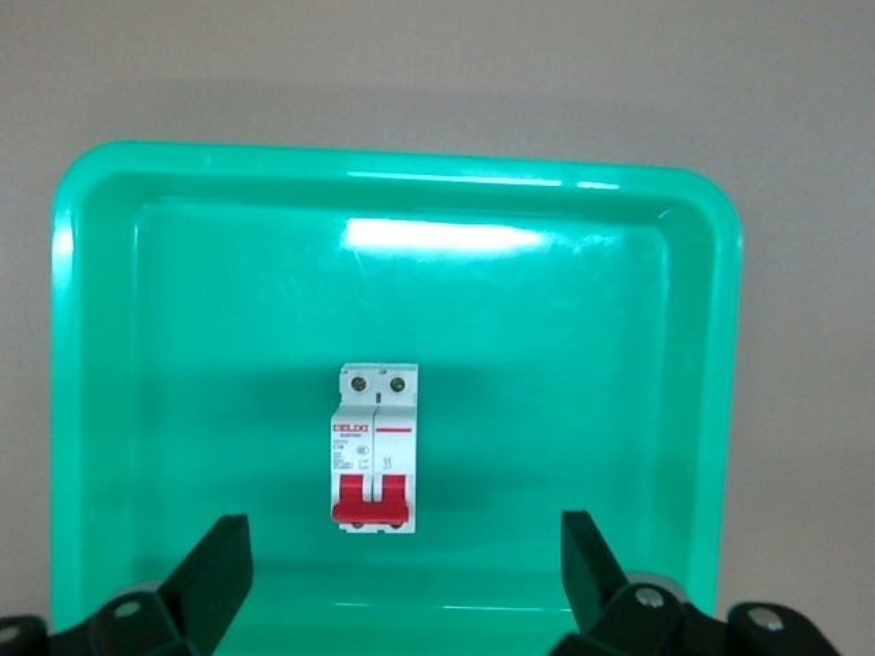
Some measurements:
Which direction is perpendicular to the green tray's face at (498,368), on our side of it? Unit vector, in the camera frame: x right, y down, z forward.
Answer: (0.02, 0.06, -1.00)
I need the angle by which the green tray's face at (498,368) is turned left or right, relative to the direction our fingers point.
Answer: 1 degree right
